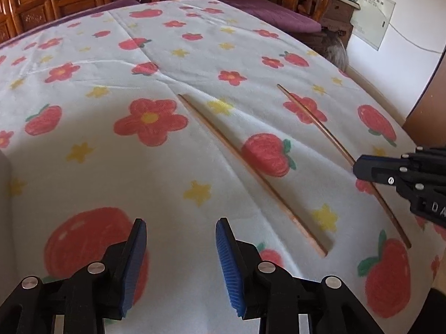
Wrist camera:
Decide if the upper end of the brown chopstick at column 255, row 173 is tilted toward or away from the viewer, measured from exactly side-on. Away from the viewer
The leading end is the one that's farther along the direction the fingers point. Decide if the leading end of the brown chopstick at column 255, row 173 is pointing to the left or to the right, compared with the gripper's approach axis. To the left
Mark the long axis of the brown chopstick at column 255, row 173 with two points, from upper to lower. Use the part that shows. column 177, row 95 and column 325, row 256
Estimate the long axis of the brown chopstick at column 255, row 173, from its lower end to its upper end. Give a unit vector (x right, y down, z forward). x=-0.61, y=-0.69, z=0.38
